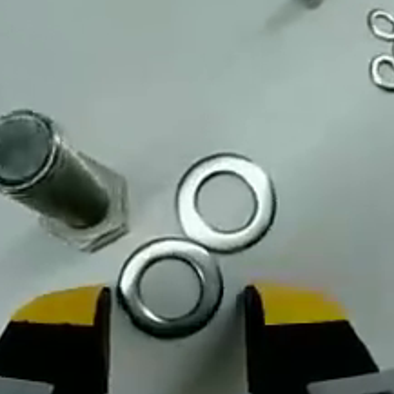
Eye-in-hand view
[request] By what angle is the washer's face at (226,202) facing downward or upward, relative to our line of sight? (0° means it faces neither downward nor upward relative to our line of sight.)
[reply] 11 deg up
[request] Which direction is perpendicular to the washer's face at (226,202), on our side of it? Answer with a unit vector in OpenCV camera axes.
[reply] [0.04, -0.20, -0.98]
